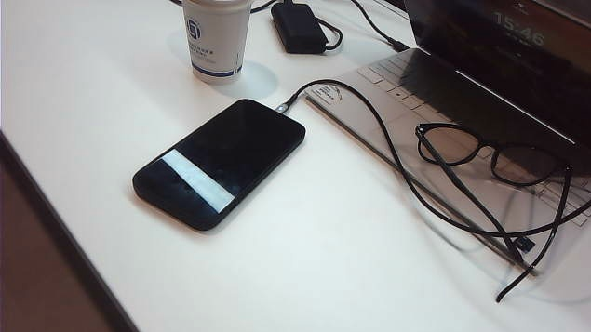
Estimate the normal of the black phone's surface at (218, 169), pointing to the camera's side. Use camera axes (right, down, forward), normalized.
(0.14, -0.73, -0.67)
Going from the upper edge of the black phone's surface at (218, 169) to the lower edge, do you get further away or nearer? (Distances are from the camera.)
Nearer
